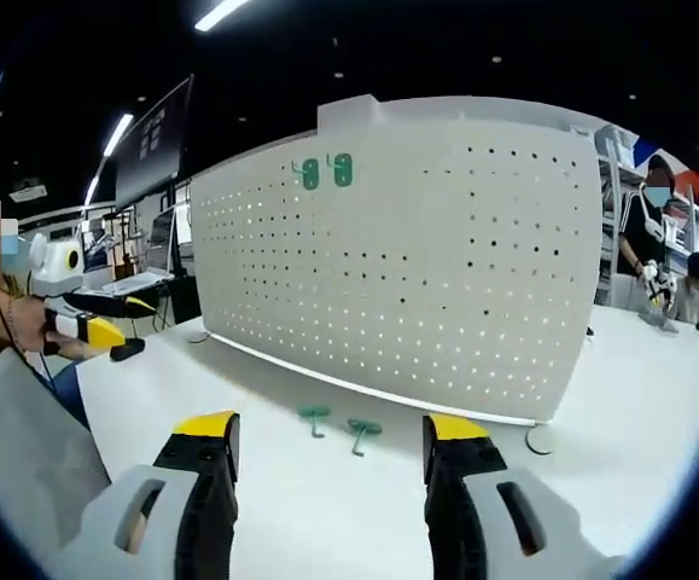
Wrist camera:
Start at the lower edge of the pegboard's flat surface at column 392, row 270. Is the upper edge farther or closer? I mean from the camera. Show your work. Normal (right, down, forward): (-0.45, 0.23, -0.86)
Result: closer
